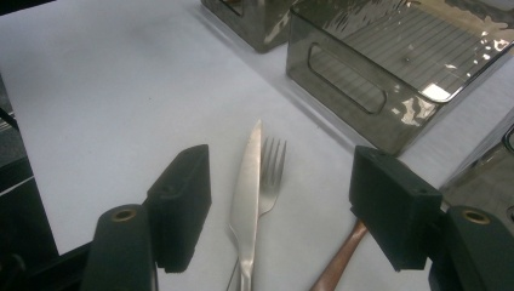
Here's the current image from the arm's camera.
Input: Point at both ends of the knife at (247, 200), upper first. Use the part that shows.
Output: (254, 120) and (240, 290)
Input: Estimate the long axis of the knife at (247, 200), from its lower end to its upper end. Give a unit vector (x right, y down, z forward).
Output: (0.06, -0.87, 0.48)
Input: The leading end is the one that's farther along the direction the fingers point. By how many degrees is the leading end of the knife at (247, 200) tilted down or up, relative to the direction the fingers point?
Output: 43 degrees up
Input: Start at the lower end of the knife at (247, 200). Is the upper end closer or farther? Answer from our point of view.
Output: farther
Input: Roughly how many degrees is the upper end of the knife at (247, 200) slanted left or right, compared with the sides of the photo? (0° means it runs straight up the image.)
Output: 5 degrees right
